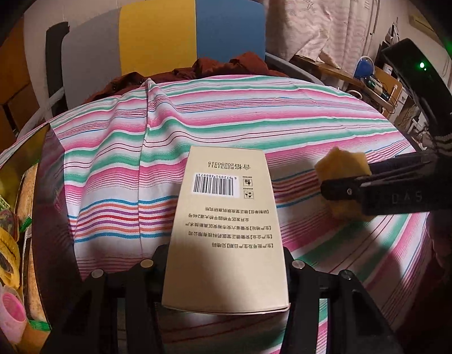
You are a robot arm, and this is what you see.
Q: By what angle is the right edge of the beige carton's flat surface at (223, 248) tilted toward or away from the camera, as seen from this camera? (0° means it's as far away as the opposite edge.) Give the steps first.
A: Normal (right, down, forward): [0.08, -0.63, -0.78]
Result: 4 deg away.
